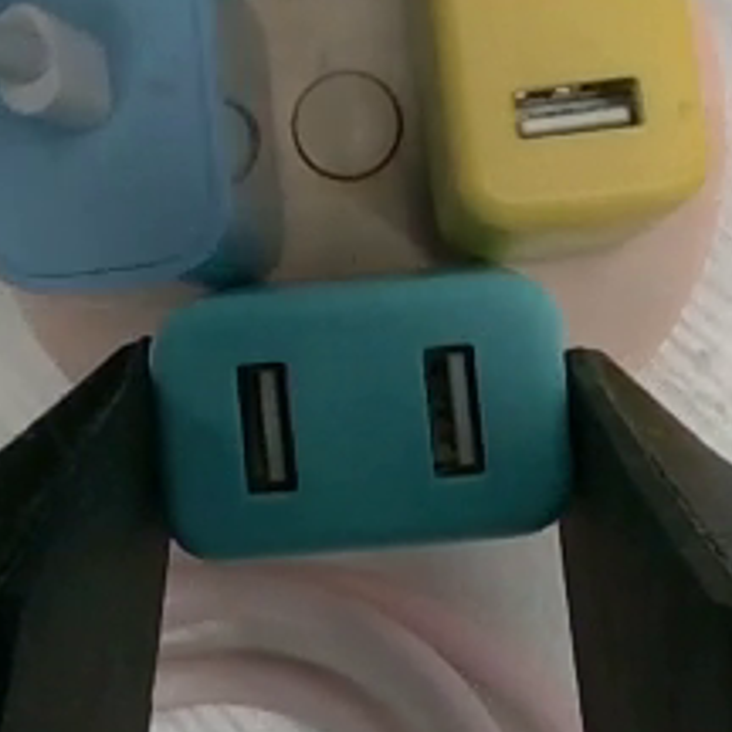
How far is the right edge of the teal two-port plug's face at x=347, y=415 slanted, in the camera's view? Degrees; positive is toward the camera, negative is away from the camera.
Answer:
3
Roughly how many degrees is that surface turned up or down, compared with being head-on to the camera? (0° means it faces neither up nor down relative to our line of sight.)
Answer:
Down by 3°.
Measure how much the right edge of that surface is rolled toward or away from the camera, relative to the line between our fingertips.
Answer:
Toward the camera by 1°.
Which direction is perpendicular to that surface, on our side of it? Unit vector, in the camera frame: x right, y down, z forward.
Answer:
[-0.04, 0.02, -1.00]
